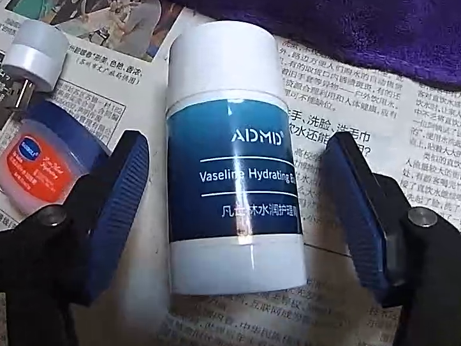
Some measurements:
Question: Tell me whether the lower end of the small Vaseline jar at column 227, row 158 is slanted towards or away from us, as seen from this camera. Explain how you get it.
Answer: Ends: lower column 239, row 293; upper column 216, row 21
Axis, upper to lower (right, down, forward): x=0.08, y=0.97, z=-0.23
Result: Towards us

